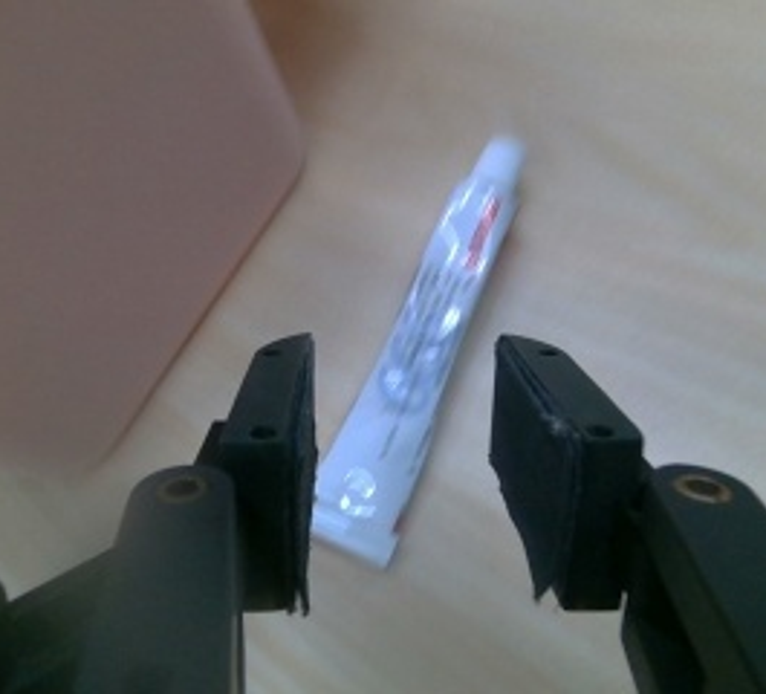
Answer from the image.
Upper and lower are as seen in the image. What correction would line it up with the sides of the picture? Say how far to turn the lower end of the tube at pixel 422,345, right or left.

Turn it 23° right

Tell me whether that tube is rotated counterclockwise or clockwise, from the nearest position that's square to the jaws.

Clockwise

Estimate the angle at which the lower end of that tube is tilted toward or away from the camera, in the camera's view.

13° toward

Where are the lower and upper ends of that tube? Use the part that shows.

336,548 and 509,136

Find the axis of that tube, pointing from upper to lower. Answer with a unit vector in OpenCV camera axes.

[-0.39, 0.90, -0.18]

